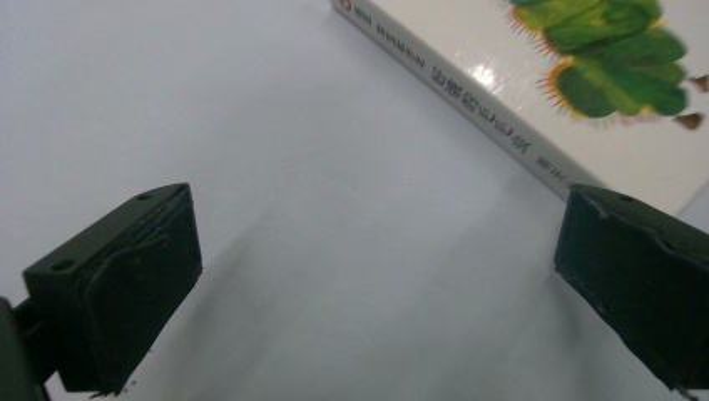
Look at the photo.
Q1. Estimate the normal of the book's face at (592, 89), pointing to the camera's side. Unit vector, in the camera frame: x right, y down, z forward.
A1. (-0.07, -0.34, -0.94)

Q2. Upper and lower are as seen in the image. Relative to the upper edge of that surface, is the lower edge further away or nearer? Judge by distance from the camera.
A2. Nearer.

